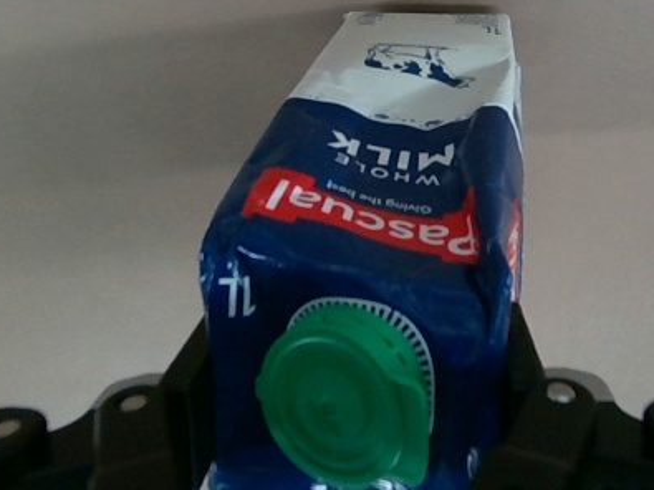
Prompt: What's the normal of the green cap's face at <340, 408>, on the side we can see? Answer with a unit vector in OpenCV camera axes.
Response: [-0.30, 0.50, -0.81]

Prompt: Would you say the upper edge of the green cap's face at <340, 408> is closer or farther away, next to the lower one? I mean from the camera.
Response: closer

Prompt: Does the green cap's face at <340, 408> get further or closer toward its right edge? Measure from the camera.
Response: closer

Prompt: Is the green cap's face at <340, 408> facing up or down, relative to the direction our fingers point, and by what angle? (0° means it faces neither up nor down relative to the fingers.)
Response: down by 11 degrees

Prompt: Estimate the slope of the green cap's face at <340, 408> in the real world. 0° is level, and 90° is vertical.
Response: 13 degrees

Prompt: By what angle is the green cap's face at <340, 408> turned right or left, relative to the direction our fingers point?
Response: left by 12 degrees

